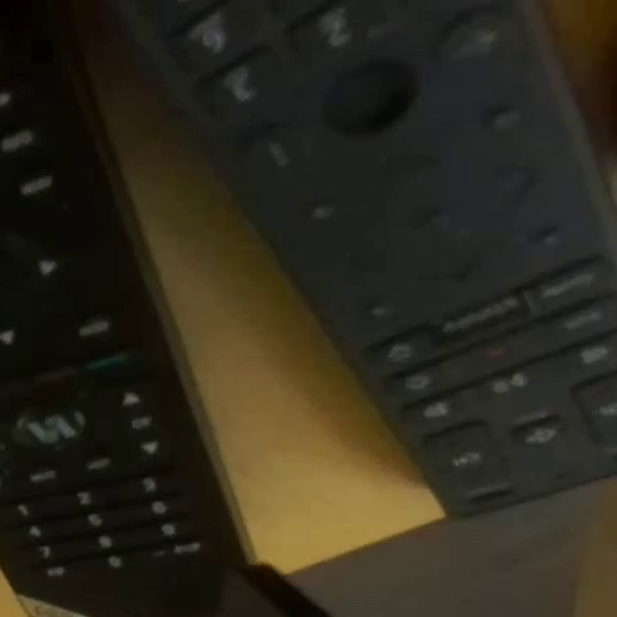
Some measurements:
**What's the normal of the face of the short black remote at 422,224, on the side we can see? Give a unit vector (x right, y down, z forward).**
(0.15, 0.64, -0.75)

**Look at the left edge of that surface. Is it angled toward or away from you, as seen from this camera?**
Toward

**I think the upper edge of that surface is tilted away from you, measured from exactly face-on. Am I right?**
Nope

